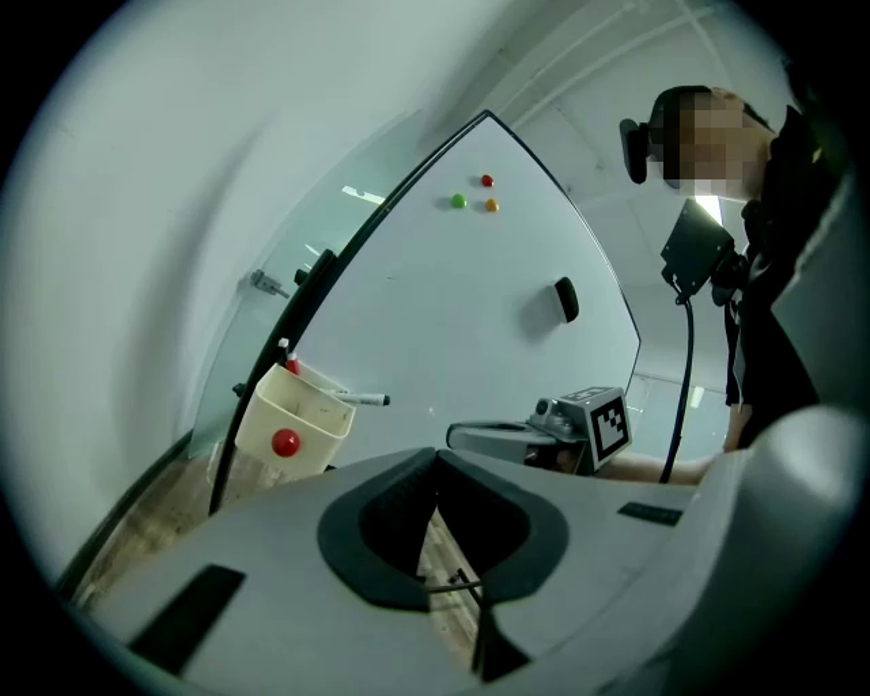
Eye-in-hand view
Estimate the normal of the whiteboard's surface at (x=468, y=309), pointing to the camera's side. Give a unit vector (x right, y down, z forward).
x=0.36, y=0.10, z=-0.93
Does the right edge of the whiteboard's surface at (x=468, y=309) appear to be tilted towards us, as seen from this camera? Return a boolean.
False
